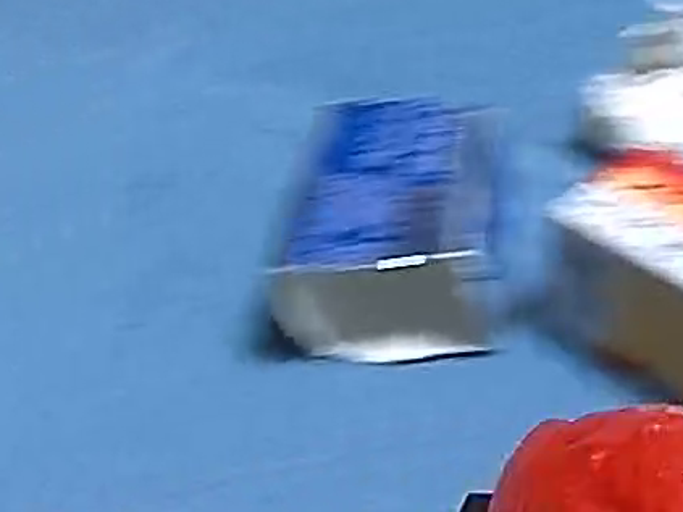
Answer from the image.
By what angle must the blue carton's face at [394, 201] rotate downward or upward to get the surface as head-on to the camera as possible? Turn it down by 53 degrees
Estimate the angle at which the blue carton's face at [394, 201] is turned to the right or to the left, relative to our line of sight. Left by 5 degrees
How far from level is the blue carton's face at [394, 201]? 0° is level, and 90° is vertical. 2 degrees
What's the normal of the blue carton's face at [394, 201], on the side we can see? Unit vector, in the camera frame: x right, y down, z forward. [-0.09, -0.77, -0.64]
